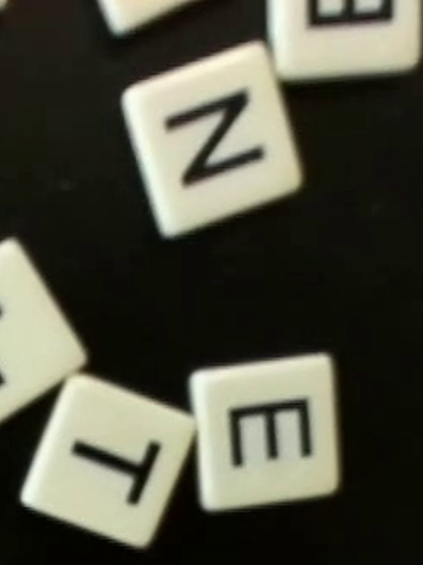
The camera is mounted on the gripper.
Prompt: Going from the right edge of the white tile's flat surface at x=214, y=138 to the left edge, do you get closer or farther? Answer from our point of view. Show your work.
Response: Normal (right, down, forward): [0.28, -0.02, -0.96]
Result: closer

